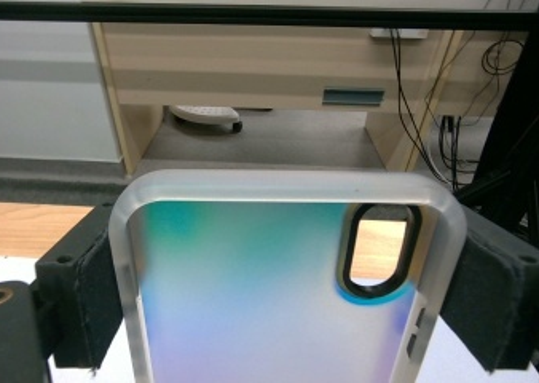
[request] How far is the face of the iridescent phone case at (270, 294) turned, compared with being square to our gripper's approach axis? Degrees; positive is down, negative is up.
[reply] 7
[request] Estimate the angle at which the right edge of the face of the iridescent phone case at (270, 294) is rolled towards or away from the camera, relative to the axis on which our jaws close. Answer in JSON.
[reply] {"direction": "away", "degrees": 4}
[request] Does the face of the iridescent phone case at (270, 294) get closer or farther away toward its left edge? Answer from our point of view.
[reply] Closer
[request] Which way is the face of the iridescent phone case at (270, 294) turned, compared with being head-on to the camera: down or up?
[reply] Down
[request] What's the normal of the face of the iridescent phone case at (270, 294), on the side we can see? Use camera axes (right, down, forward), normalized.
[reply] [0.14, 0.41, -0.90]
